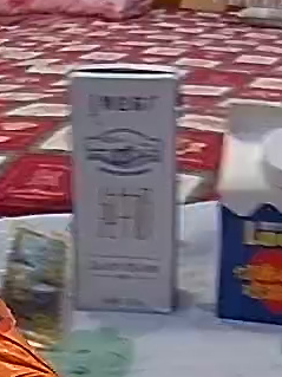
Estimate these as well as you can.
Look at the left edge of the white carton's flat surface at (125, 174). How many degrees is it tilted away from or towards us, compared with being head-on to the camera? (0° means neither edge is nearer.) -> Away from us by 4°.
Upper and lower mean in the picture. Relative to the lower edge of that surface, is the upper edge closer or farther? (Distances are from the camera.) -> Closer.
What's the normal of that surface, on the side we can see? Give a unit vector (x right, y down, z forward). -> (-0.04, 0.31, -0.95)
